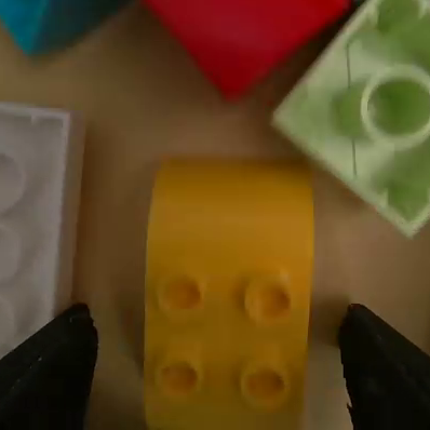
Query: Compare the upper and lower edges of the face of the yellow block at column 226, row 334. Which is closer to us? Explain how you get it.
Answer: Normal (right, down, forward): x=-0.10, y=0.16, z=-0.98
Result: the upper edge
